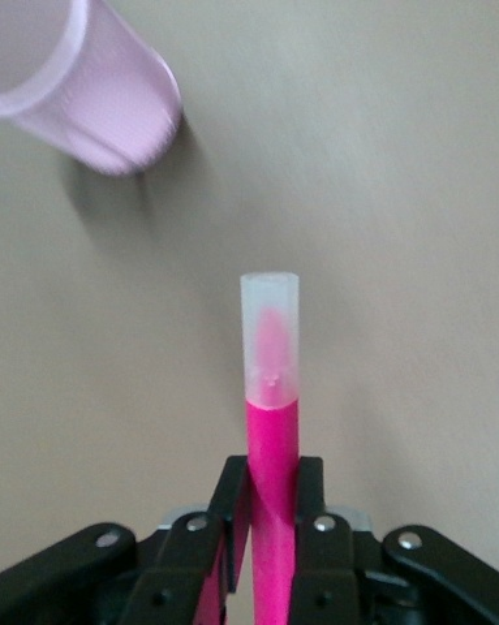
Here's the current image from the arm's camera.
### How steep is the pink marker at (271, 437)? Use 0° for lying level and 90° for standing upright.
15 deg

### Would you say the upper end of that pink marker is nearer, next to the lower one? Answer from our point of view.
yes

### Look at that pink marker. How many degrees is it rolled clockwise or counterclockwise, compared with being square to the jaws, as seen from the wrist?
2 deg CW

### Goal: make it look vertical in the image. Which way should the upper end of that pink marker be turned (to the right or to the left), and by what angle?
0 deg

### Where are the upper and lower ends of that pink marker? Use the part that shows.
(270, 273) and (273, 624)

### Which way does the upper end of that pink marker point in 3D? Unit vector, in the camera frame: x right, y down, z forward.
[-0.02, -0.97, -0.24]

